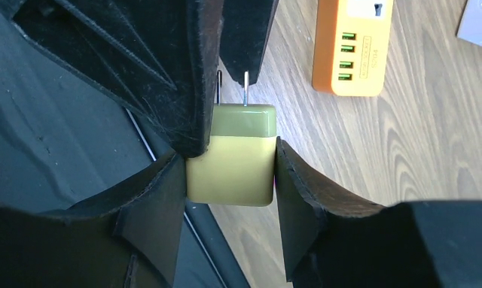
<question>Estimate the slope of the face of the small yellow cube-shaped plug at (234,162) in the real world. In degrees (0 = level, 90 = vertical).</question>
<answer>21°.</answer>
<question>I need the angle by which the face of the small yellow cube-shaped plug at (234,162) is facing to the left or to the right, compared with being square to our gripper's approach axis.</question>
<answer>8° to the left.</answer>
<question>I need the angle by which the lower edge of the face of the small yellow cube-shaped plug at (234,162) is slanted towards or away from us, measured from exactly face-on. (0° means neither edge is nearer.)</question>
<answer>17° away from us.</answer>
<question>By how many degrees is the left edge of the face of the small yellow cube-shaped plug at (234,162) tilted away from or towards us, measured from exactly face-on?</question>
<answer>8° away from us.</answer>
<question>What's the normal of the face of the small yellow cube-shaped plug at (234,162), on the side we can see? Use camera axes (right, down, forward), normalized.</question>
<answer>x=-0.11, y=0.23, z=-0.97</answer>
